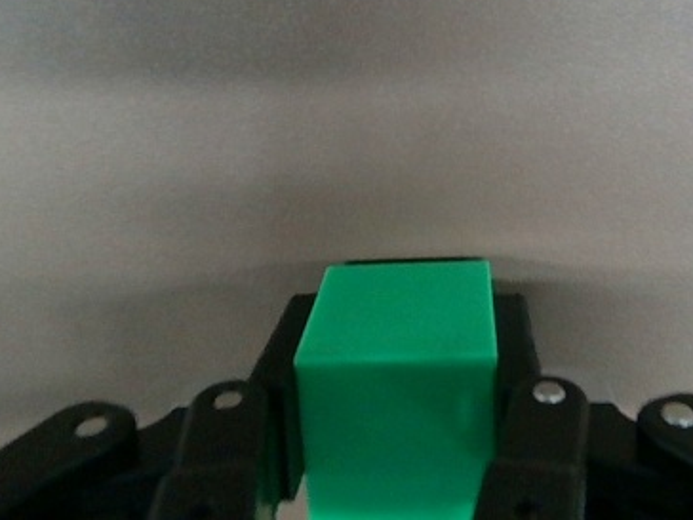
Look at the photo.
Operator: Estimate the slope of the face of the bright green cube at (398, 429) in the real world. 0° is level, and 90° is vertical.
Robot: 0°
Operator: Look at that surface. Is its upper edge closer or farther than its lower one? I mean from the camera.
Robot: Closer
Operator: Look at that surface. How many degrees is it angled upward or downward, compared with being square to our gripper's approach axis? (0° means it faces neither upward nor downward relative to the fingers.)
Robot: Downward by 5°
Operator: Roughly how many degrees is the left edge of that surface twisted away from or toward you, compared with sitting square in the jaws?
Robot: Away from me by 1°
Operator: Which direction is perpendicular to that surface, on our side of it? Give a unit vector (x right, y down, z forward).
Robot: x=-0.14, y=0.44, z=-0.89
